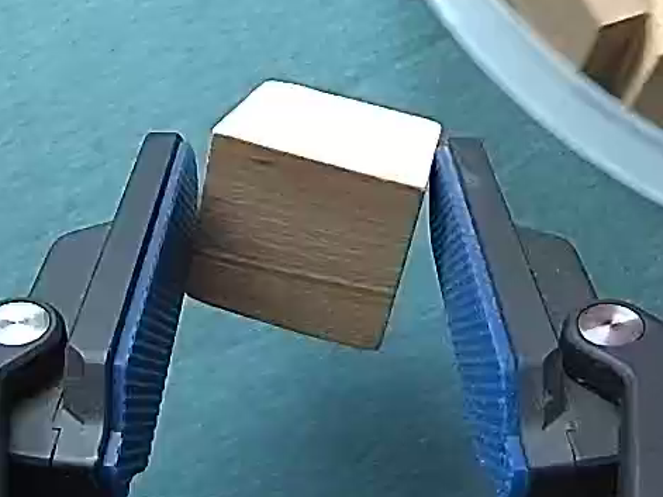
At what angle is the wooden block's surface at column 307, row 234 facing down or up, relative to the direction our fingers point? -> 15° up
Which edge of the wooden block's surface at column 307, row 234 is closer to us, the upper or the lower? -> Upper
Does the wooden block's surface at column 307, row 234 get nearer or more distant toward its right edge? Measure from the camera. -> Nearer
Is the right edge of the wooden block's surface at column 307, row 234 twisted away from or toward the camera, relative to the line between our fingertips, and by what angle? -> 23° toward
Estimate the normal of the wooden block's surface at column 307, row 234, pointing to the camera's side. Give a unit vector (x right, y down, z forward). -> (-0.35, 0.34, -0.87)
